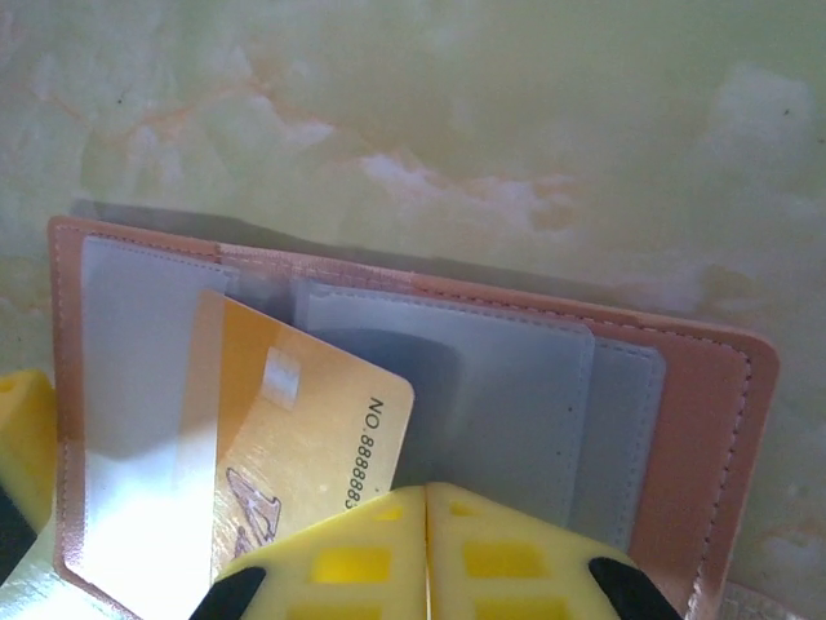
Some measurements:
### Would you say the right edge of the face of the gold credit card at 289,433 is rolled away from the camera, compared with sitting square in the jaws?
No

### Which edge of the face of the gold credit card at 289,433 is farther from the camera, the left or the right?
Left

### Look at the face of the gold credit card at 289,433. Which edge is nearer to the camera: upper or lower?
Upper

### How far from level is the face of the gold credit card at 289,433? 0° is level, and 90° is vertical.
3°

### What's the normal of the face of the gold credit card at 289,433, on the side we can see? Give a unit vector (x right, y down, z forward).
[-0.44, 0.12, -0.89]

